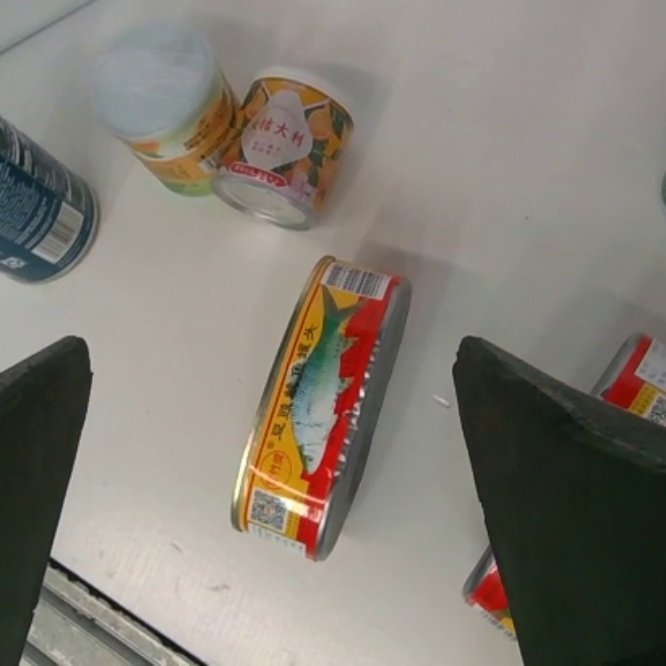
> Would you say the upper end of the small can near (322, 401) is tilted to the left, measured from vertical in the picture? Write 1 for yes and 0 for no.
0
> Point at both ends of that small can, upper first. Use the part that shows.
(364, 264) and (277, 546)
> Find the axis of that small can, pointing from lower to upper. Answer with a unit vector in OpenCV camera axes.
(0.30, -0.95, 0.11)
